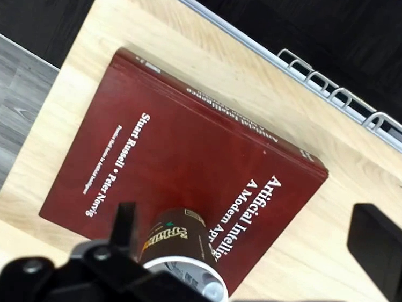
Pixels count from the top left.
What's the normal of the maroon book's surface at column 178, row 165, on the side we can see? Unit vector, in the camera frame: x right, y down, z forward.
(0.03, 0.37, -0.93)

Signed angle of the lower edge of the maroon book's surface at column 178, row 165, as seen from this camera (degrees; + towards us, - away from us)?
-24

